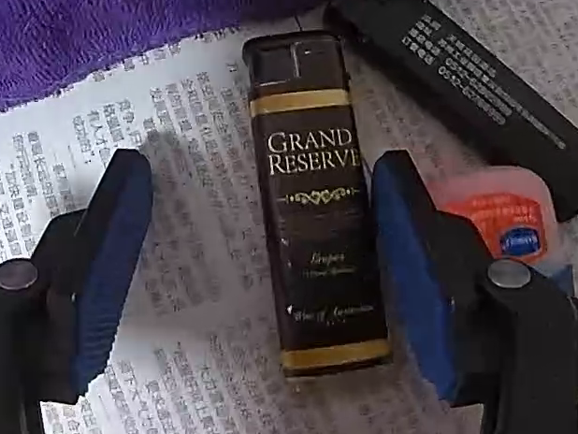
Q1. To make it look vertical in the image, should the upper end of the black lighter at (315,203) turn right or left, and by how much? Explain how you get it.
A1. Ends: upper (289,33); lower (338,371)
Result: Turn it 8 deg right

